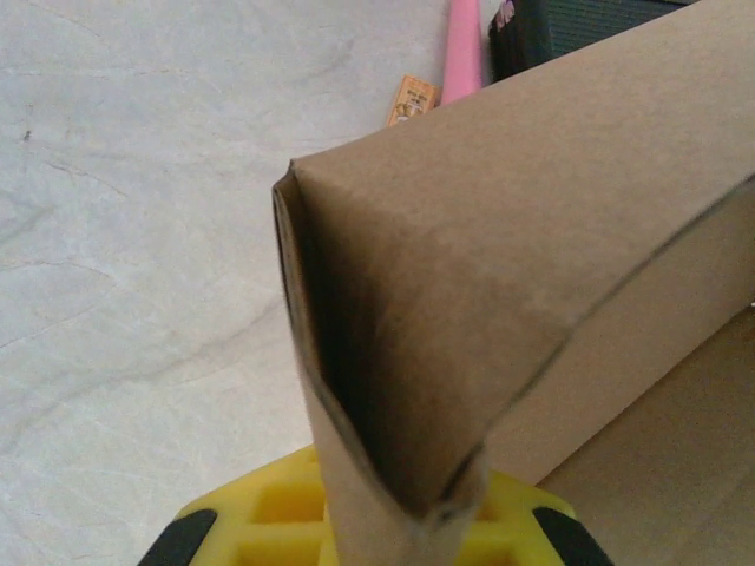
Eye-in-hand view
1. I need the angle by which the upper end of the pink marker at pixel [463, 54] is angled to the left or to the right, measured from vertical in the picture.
3° to the right
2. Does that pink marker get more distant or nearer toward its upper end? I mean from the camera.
more distant
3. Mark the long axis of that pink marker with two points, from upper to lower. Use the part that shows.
[467, 0] and [461, 104]
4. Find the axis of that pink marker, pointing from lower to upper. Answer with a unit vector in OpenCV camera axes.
x=0.11, y=-0.94, z=0.32
